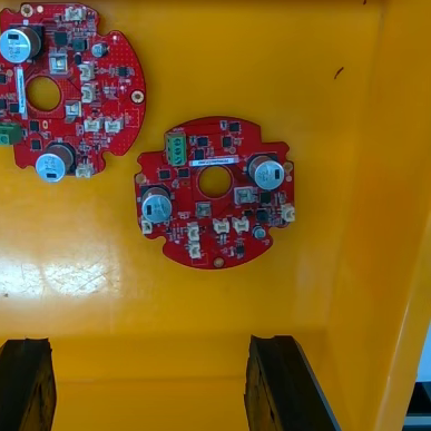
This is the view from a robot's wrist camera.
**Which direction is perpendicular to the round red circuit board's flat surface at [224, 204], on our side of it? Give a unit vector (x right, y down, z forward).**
x=0.16, y=0.34, z=-0.93

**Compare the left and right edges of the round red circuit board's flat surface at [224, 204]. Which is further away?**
right

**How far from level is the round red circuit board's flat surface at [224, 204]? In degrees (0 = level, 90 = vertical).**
10°

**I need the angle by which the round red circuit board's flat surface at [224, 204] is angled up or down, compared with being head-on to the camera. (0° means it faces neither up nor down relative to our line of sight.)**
18° down

